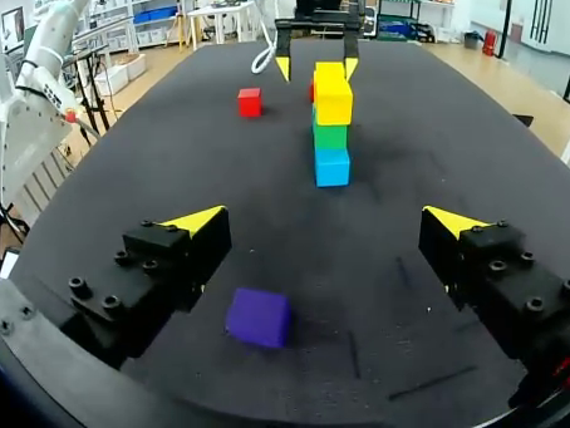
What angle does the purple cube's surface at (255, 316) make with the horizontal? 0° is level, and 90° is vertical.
2°.
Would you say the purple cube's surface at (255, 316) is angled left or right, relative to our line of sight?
Left.
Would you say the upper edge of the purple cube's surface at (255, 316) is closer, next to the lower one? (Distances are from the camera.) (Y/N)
N
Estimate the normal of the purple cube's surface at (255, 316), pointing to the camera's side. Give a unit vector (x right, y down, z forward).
(-0.07, -0.61, -0.79)
